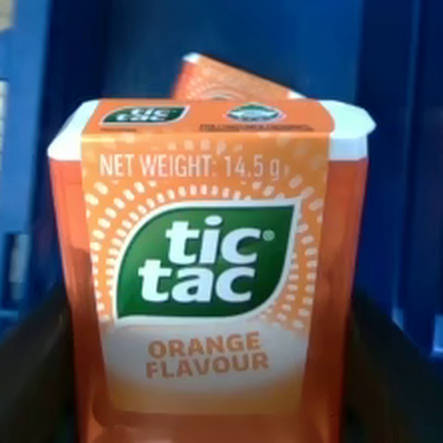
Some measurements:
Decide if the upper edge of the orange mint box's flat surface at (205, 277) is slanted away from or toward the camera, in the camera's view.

toward

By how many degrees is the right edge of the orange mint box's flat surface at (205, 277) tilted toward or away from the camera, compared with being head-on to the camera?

toward by 1°

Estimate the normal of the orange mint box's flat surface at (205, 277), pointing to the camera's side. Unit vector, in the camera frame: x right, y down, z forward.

[0.01, 0.41, -0.91]

